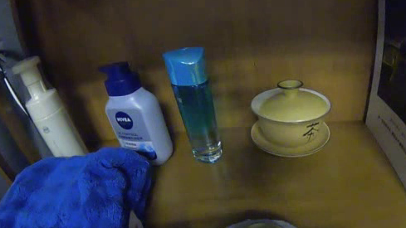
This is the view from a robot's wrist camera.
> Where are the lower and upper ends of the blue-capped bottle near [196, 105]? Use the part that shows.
[210, 163] and [182, 48]
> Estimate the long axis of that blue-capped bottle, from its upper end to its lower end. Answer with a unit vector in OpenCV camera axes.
x=0.17, y=0.83, z=0.54
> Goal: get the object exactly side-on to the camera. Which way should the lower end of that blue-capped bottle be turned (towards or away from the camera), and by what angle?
Turn it 33° towards the camera
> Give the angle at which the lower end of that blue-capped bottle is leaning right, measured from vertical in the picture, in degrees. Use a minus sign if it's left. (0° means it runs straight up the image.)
14
